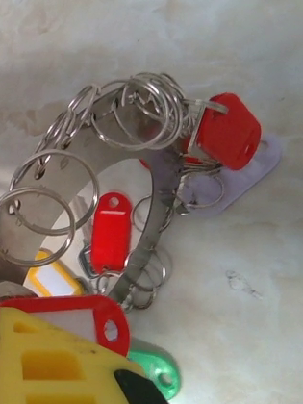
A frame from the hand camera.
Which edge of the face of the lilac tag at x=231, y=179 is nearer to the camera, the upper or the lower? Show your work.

Normal (right, down, forward): x=-0.39, y=-0.16, z=-0.91
Result: lower

